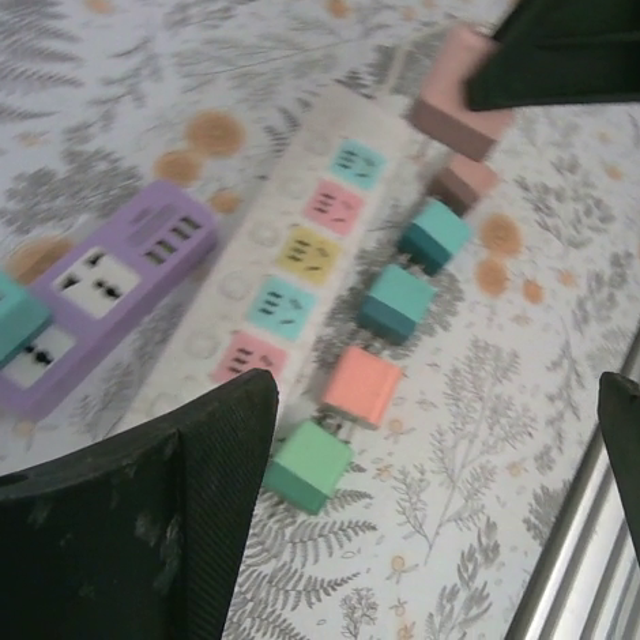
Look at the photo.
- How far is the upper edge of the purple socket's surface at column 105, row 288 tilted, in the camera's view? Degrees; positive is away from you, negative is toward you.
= 21
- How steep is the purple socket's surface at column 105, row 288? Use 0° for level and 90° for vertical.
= 0°.
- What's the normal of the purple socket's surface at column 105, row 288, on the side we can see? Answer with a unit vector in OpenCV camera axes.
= x=0.15, y=-0.29, z=-0.94
